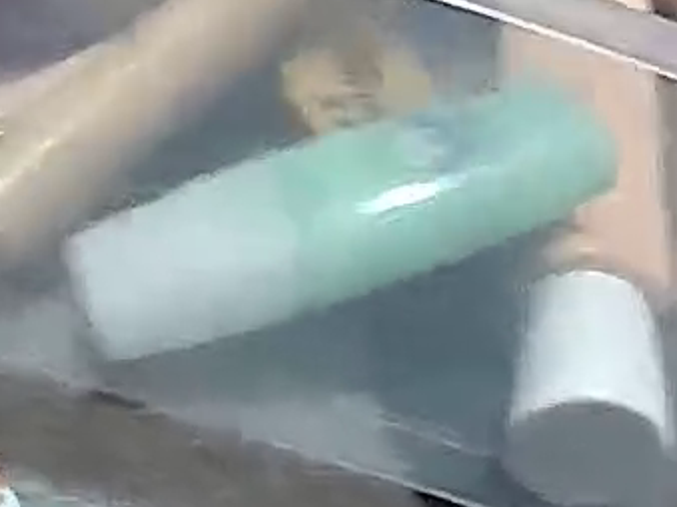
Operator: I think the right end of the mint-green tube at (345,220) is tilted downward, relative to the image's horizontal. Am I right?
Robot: no
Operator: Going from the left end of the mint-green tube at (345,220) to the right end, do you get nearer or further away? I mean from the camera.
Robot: nearer
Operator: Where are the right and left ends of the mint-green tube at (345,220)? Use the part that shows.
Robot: (611,136) and (78,306)
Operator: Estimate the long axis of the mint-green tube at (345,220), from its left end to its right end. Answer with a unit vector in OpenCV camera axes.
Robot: [0.83, -0.25, -0.49]
